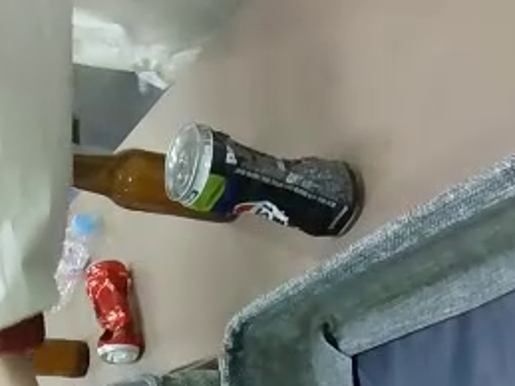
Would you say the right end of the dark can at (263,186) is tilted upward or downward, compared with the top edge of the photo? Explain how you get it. Ends: right (361,208); left (165,166)
Result: Down.
